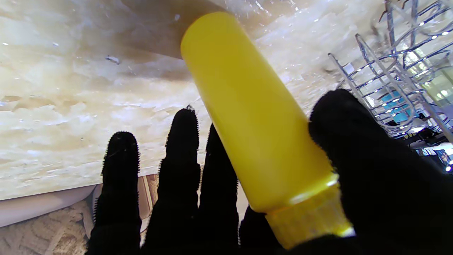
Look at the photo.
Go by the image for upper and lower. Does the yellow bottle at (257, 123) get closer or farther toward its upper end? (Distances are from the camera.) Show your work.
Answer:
Ends: upper (199, 17); lower (320, 240)
Axis, lower to upper (right, down, forward): [-0.40, -0.85, 0.35]
Result: Farther.
